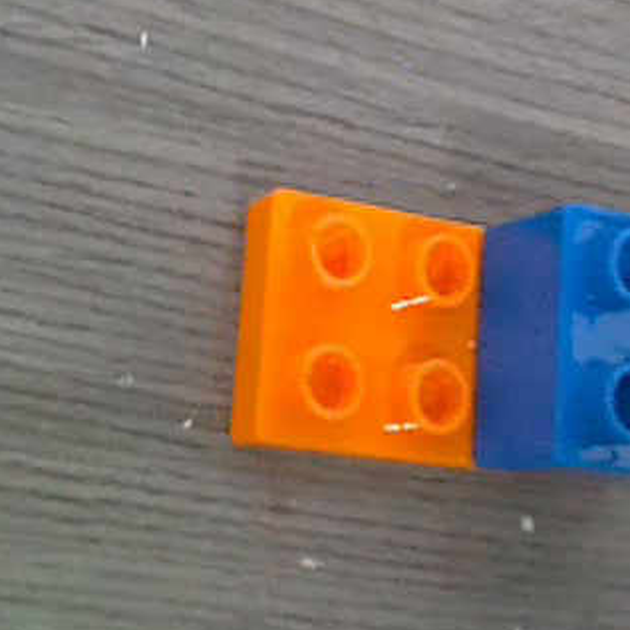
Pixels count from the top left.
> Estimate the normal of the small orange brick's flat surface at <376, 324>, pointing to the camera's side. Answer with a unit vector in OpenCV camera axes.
x=0.40, y=-0.10, z=-0.91
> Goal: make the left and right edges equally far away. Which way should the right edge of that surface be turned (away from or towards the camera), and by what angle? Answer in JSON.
{"turn": "towards", "degrees": 26}
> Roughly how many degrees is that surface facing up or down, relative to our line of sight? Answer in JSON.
{"direction": "up", "degrees": 6}
